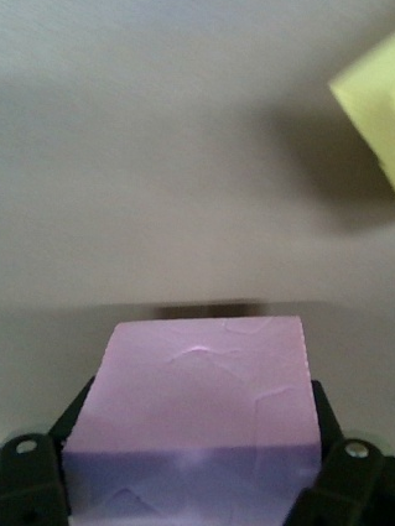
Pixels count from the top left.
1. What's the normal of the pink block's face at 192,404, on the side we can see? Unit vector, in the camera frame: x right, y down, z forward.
x=-0.08, y=-0.92, z=-0.39
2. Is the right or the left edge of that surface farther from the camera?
Left.
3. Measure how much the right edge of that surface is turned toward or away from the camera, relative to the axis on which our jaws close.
2° toward.
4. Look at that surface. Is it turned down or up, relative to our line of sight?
Up.
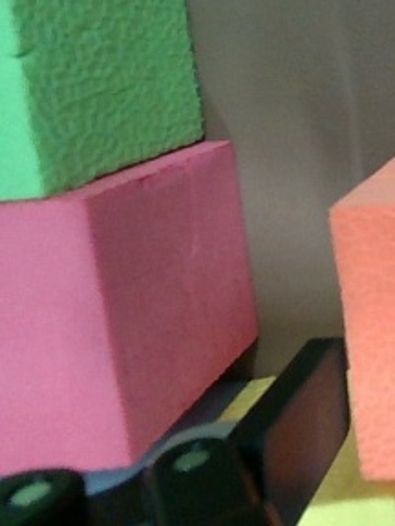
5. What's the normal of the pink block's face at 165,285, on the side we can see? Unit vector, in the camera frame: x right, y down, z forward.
x=0.87, y=-0.02, z=-0.49
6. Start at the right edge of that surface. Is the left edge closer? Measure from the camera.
Yes.
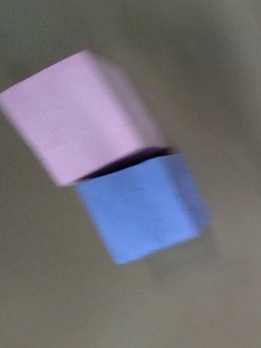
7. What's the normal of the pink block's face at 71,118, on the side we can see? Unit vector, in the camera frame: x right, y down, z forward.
x=-0.35, y=0.07, z=-0.93
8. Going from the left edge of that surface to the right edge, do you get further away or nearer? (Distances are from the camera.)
Nearer.
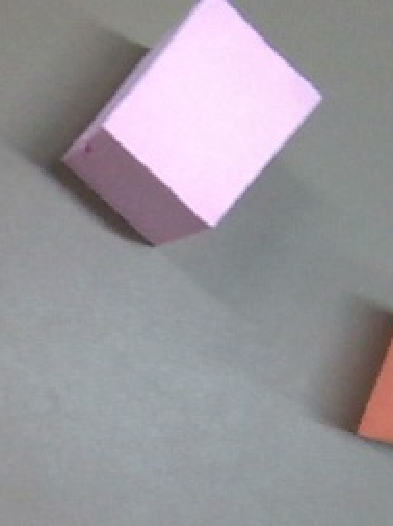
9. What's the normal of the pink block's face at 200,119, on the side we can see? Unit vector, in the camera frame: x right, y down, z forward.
x=0.37, y=-0.09, z=-0.92
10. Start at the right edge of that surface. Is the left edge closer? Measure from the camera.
Yes.
